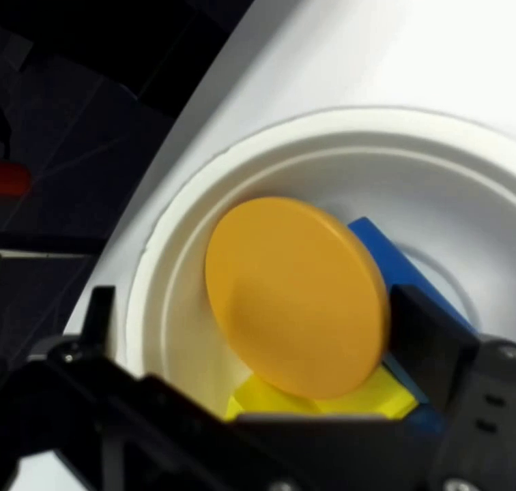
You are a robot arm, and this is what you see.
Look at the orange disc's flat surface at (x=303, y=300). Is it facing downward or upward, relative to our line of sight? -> Downward.
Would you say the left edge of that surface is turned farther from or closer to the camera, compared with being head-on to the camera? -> Farther from the camera.
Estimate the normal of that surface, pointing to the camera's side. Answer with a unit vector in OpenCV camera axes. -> [-0.60, 0.20, -0.77]
